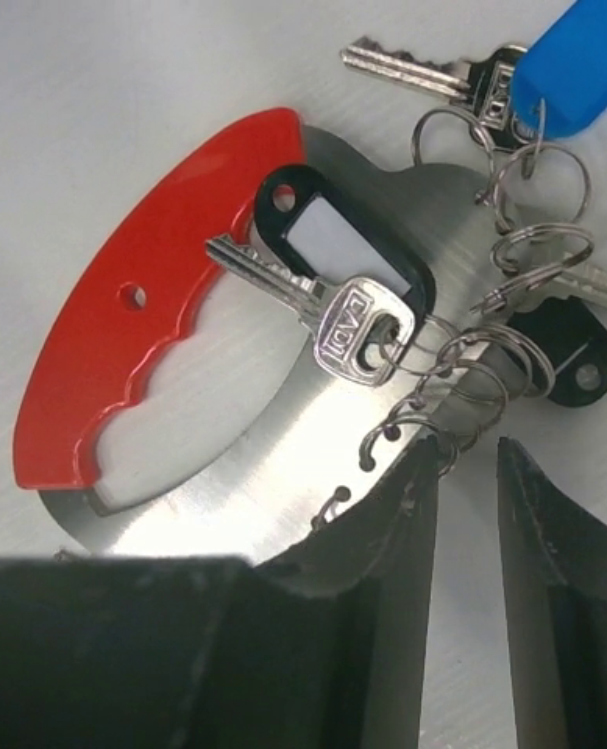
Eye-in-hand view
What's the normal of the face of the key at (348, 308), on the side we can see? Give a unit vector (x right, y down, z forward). x=-0.39, y=0.20, z=-0.90
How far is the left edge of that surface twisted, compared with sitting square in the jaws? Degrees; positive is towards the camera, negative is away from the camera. -8
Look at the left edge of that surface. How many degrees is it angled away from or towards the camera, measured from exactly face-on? 19 deg away
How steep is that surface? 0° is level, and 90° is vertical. 11 deg
